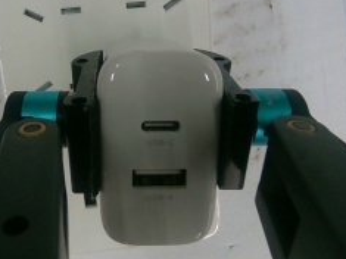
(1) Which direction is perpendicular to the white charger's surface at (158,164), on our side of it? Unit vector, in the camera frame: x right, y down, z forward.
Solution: (0.14, 0.36, -0.92)
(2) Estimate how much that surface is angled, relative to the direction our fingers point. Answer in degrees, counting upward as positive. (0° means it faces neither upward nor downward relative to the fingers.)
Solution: 3
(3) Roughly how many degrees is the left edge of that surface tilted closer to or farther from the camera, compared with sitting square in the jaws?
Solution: 1° farther from the camera.
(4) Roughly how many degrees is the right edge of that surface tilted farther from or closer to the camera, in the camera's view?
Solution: 6° farther from the camera.
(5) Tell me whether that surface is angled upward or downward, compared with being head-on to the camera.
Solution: Downward.
